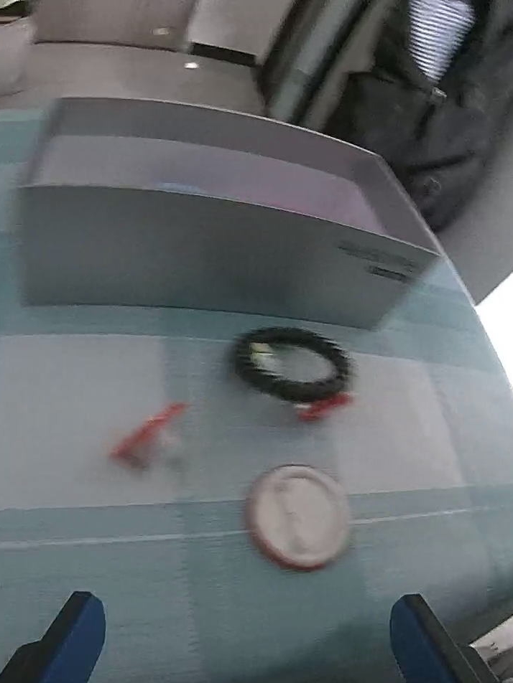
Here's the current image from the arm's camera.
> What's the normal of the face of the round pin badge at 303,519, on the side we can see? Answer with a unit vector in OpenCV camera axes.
x=0.34, y=-0.63, z=-0.70
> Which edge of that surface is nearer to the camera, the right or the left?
The left edge
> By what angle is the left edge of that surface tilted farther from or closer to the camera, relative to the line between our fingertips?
Closer to the camera by 18 degrees
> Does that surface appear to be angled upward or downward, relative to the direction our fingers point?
Upward
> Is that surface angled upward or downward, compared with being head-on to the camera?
Upward
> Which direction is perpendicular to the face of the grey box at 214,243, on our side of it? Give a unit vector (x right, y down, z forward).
x=0.16, y=0.79, z=-0.59
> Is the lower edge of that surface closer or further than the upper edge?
Further
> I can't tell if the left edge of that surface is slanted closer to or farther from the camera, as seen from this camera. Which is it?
Closer to the camera
